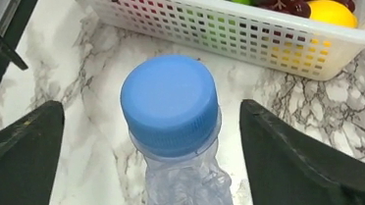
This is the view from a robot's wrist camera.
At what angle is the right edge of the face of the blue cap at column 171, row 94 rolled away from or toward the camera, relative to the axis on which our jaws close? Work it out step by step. Normal (right, down, forward): [-0.11, -0.47, -0.88]
Line between the fingertips: [1.00, -0.01, 0.04]
Result: 8 deg toward
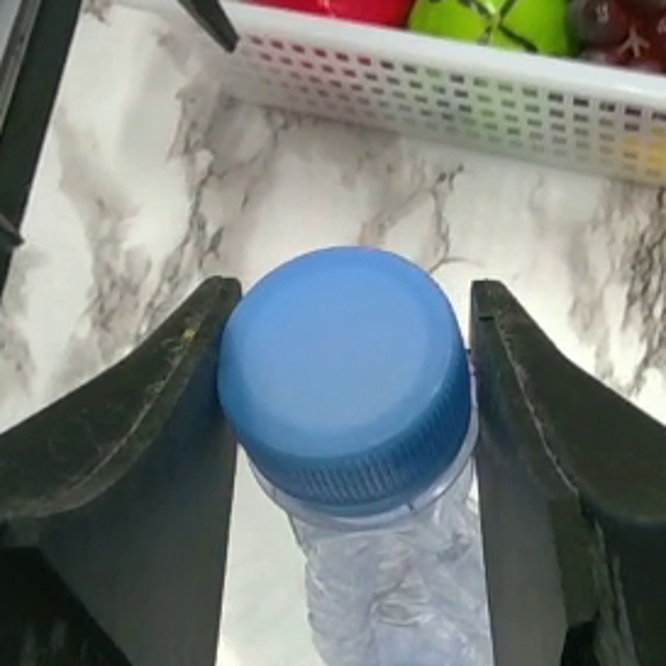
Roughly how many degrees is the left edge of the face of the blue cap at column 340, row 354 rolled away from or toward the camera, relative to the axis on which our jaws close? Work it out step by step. Normal (right, down, forward): [-0.14, -0.53, -0.84]
Line between the fingertips: [1.00, -0.01, -0.07]
Result: 5 deg away
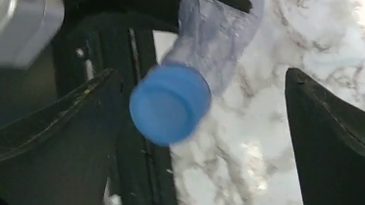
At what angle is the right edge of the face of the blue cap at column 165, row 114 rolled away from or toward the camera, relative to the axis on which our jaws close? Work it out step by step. Normal (right, down, forward): [-0.27, 0.36, -0.89]
Line between the fingertips: [1.00, 0.00, -0.09]
Result: 11 deg toward
